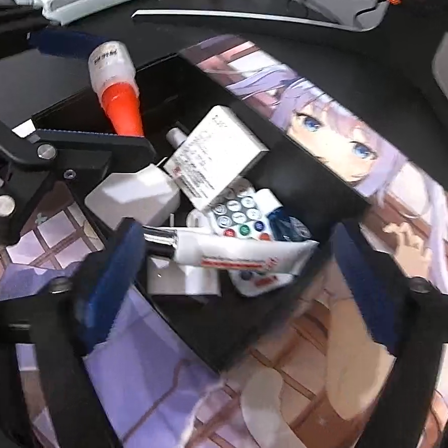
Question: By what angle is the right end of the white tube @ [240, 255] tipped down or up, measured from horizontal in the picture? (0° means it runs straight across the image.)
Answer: 6 degrees down.

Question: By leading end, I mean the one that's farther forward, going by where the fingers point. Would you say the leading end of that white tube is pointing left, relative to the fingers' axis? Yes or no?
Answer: No.

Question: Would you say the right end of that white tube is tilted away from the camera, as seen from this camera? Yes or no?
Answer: Yes.

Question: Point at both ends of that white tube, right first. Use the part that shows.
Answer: [317, 261] and [164, 244]

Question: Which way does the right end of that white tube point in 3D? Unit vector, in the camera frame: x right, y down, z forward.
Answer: [0.93, 0.15, 0.33]

